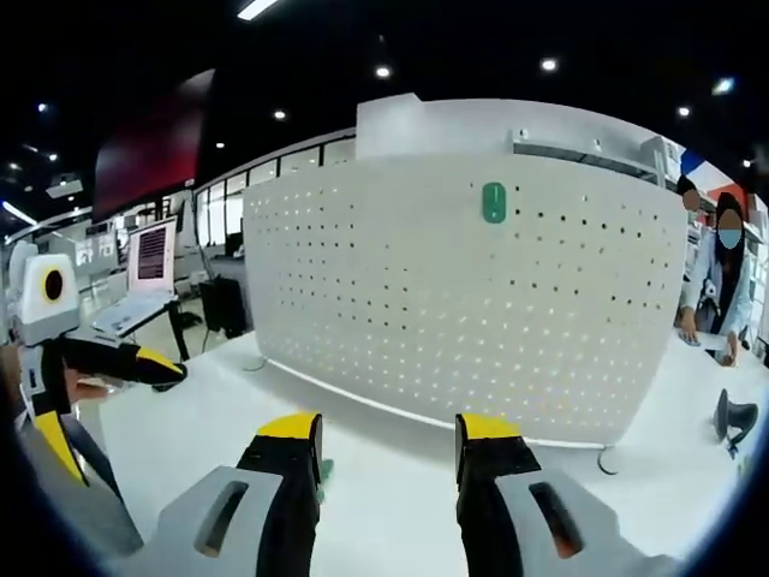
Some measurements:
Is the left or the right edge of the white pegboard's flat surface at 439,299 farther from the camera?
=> Left.
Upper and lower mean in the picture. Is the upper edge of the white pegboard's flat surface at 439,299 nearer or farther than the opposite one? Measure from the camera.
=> Nearer.
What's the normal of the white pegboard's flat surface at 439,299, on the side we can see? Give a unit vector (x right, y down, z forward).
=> (-0.45, 0.23, -0.86)
